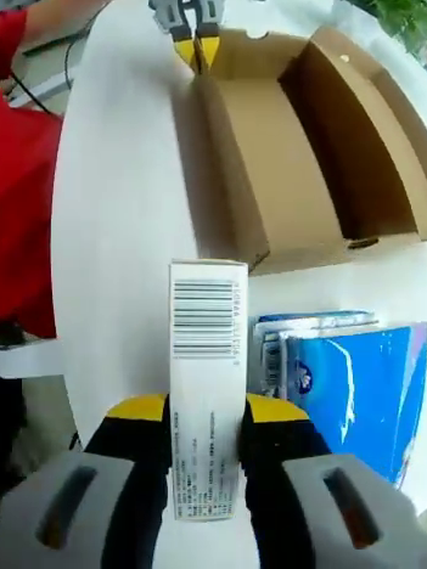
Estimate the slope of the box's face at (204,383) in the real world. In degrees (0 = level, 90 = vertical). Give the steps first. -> Normal (right, down, forward): [0.10, -0.11, -0.99]
Up: [0.12, -0.15, -0.98]
Result: 2°.
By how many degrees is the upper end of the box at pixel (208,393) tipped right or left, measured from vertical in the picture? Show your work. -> Ends: upper (211,261); lower (203,520)
Result: 2° right.
